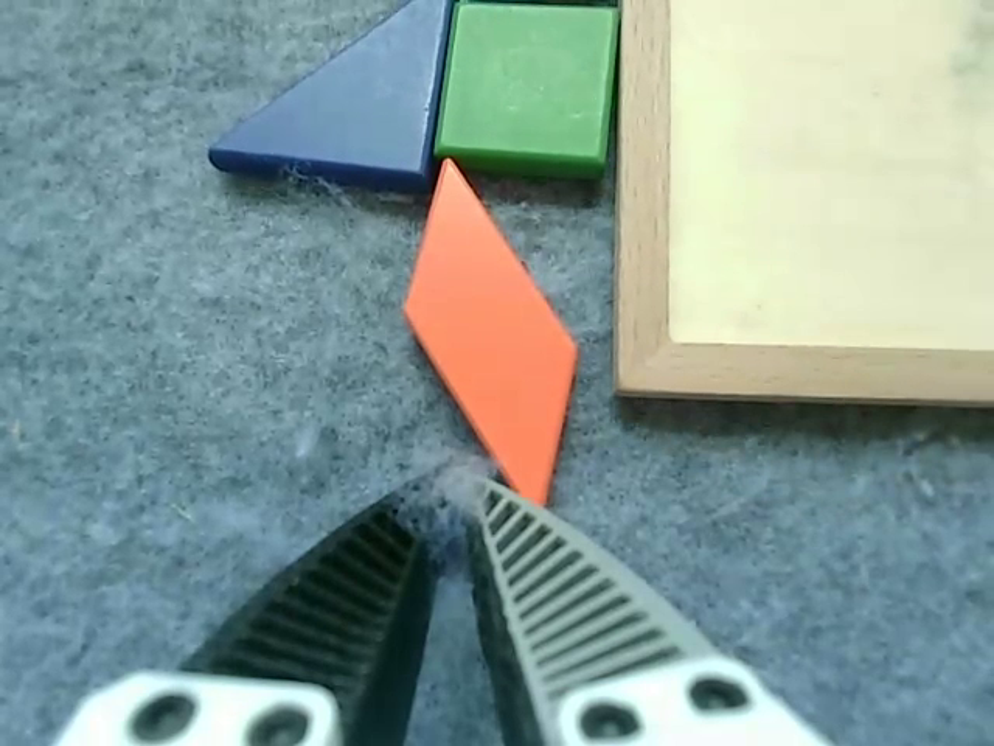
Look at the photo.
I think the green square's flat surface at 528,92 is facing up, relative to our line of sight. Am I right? Yes.
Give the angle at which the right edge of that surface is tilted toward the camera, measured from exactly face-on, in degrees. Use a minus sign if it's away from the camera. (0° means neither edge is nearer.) 0
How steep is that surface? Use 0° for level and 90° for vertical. 2 degrees.
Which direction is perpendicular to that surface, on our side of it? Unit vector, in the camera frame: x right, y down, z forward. (-0.03, -0.17, -0.99)
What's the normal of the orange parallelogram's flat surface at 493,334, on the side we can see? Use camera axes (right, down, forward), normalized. (-0.02, -0.16, -0.99)
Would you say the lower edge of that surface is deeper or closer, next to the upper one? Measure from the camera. Closer.
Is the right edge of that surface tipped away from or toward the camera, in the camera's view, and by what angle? Toward by 1 degree.
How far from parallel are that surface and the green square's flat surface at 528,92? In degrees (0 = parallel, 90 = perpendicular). 1 degree.
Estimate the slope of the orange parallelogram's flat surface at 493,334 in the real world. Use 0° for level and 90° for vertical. 3 degrees.
